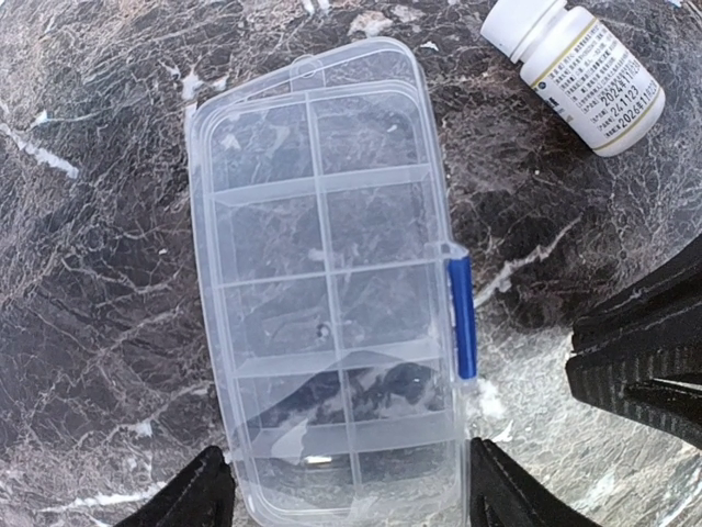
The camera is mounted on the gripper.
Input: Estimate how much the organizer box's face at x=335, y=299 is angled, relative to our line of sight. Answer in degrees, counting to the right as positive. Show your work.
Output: Normal (right, down, forward): x=-0.03, y=0.00, z=-1.00
Result: -4
